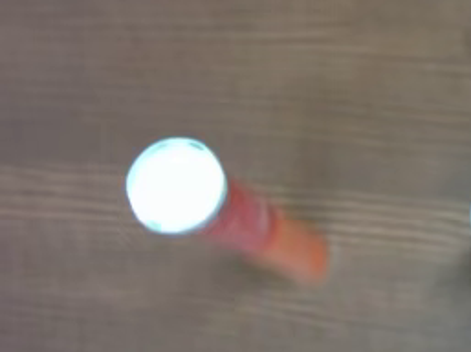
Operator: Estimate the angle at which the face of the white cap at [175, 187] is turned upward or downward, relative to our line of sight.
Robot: Up by 17 degrees.
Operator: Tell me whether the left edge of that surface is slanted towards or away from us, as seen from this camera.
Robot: Away.
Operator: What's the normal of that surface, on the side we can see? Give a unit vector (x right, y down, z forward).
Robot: [-0.34, -0.29, -0.89]
